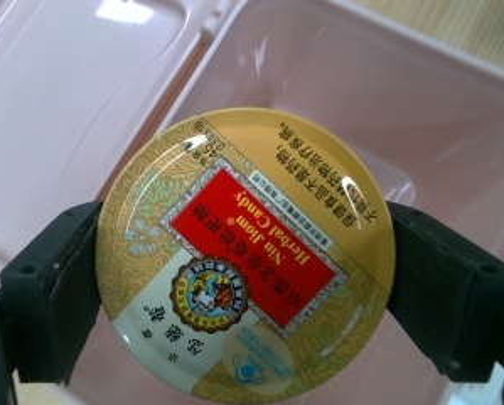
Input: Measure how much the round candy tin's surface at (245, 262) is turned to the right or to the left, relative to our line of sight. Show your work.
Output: Normal (right, down, forward): x=0.11, y=0.03, z=-0.99
Result: 5 deg to the right
